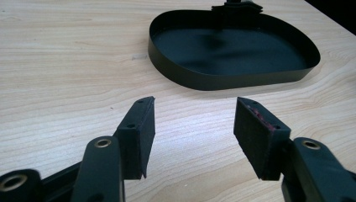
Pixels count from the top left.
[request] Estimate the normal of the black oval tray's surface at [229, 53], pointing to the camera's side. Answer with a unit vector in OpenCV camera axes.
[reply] (0.21, -0.59, -0.78)
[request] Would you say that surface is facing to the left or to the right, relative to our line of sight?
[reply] Right
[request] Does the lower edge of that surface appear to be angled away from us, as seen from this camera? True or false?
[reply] False
